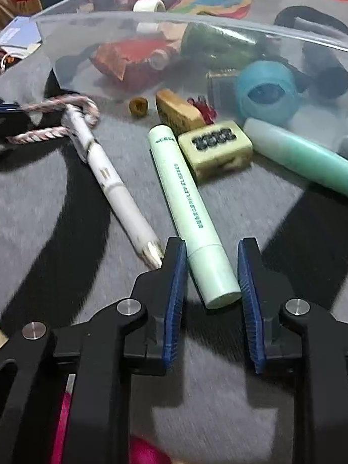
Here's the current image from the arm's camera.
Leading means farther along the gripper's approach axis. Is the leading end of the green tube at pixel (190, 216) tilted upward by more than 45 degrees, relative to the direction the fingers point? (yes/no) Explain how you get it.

Ends: upper (157, 125); lower (225, 306)
Axis, lower to upper (right, down, forward): (-0.26, -0.80, 0.55)
Fingers: (0.10, -0.44, 0.89)
Result: no

